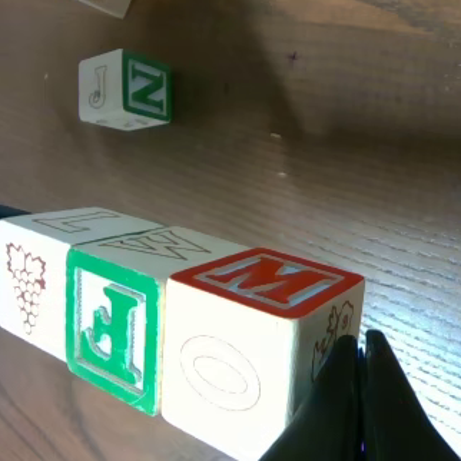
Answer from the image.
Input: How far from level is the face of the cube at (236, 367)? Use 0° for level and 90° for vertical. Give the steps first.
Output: Normal (right, down, forward): x=-0.61, y=0.12, z=-0.78
Up: x=-0.63, y=0.02, z=-0.78
Result: 6°
